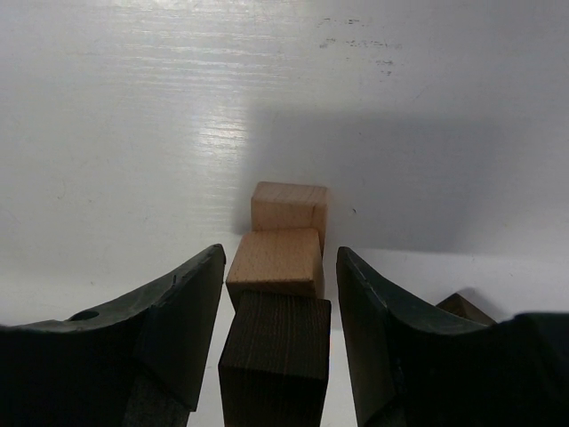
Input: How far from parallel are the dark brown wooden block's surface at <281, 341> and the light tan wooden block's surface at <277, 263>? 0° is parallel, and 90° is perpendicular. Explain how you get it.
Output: Normal (right, down, forward): (0.02, -0.82, -0.57)
Other normal: (-0.13, -0.84, -0.53)
Result: 9°
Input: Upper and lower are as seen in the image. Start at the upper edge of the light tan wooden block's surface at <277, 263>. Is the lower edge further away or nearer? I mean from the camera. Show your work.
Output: Normal (right, down, forward): (-0.13, -0.84, -0.53)
Result: Nearer
